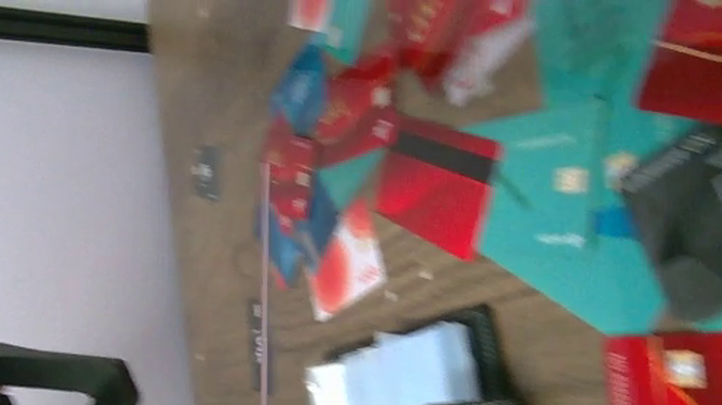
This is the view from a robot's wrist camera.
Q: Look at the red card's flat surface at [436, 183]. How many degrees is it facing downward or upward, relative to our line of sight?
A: 4 deg upward
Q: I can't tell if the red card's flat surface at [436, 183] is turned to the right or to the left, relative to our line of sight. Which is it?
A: To the left
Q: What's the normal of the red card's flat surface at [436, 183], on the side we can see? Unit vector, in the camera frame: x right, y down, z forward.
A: [-0.85, -0.02, -0.53]
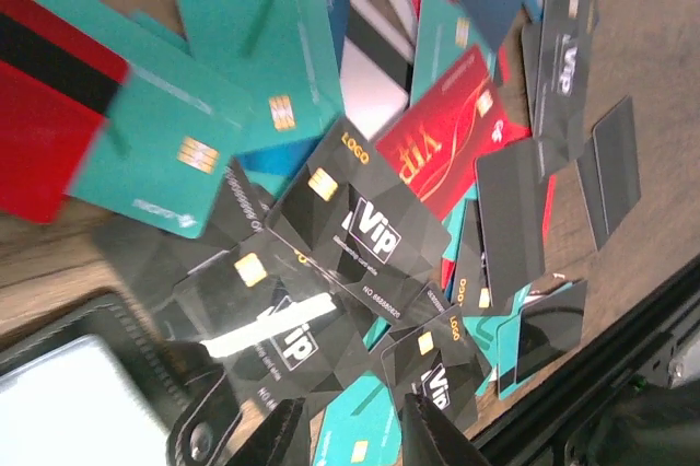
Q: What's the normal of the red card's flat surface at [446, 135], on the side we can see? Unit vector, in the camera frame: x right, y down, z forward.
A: [0.57, 0.10, -0.82]
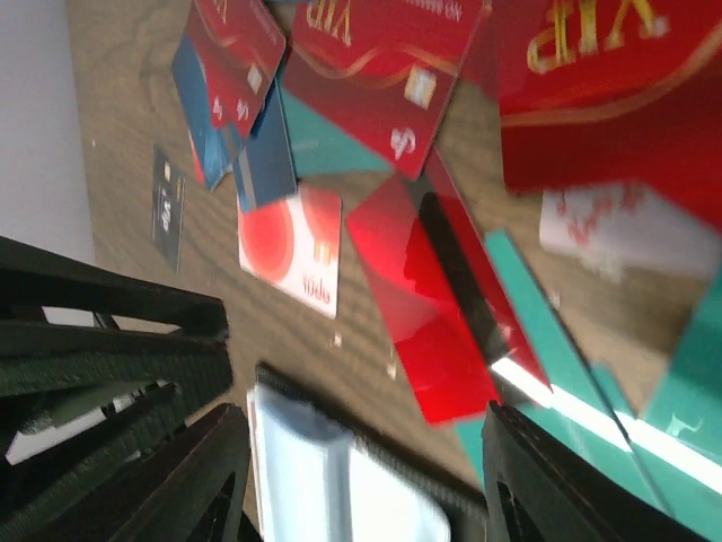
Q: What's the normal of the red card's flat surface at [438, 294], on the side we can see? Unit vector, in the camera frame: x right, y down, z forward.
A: [-0.75, 0.17, -0.65]
